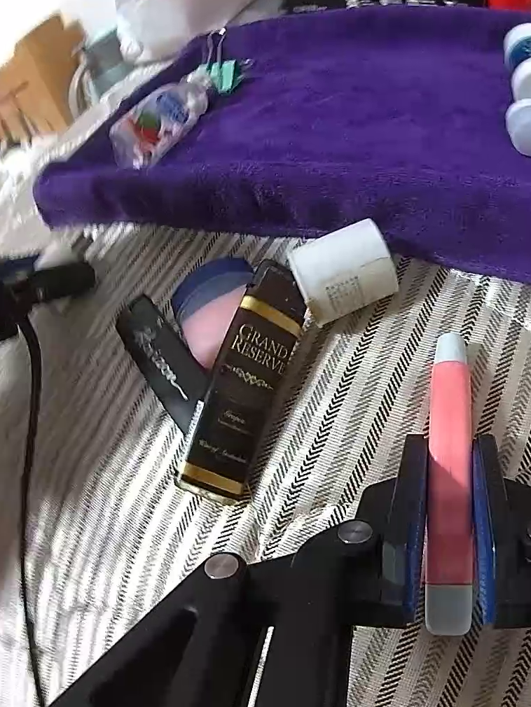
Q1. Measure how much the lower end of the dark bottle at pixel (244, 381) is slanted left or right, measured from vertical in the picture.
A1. left by 19 deg

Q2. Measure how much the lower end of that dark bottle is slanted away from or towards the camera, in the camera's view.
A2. towards by 6 deg

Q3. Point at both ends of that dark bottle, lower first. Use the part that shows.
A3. (209, 498) and (289, 267)

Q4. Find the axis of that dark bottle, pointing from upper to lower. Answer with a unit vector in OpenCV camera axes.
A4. x=-0.35, y=0.92, z=-0.17

